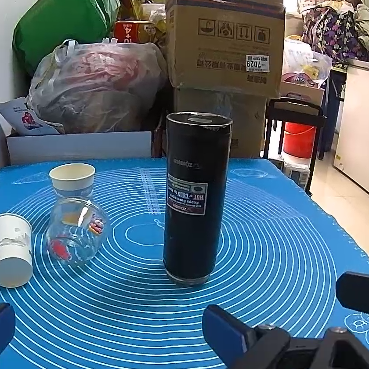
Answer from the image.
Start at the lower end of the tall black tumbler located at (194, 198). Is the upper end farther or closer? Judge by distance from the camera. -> Closer.
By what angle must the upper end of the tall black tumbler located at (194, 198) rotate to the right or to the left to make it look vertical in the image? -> Turn it to the left by 4 degrees.
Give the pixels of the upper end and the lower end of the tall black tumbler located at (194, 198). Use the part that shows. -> (198, 112) and (186, 285)
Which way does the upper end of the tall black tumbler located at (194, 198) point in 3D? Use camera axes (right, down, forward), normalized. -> (0.05, -0.92, -0.40)
